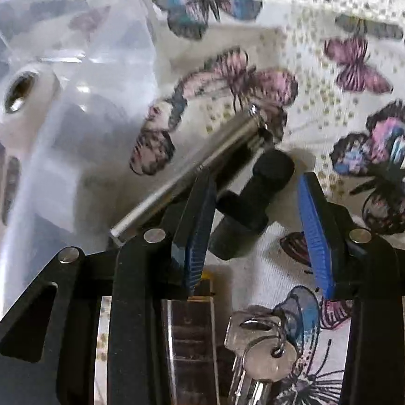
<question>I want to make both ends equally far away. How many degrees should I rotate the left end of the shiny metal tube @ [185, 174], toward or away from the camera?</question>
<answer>turn it away from the camera by 6°</answer>
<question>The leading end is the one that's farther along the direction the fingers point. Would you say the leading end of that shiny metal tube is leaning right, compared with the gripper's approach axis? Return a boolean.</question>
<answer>true</answer>
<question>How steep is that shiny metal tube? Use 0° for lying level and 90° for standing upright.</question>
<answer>3°</answer>
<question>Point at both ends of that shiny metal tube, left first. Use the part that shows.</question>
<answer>[111, 237] and [260, 110]</answer>
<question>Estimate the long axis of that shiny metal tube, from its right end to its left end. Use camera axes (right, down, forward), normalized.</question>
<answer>[-0.74, 0.67, -0.07]</answer>
